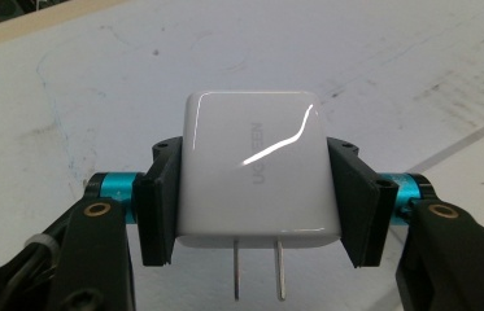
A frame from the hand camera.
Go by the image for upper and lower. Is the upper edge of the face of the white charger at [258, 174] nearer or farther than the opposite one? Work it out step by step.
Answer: Normal (right, down, forward): x=0.01, y=-0.43, z=-0.90
Result: Farther.
